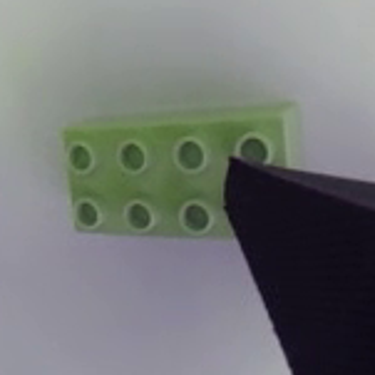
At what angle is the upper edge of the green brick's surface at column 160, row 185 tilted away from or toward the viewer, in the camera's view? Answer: toward the viewer by 17 deg
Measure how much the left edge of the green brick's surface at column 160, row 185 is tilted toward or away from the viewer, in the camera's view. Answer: away from the viewer by 27 deg
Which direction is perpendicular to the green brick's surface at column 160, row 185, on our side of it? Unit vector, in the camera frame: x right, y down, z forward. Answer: x=-0.39, y=0.28, z=-0.88
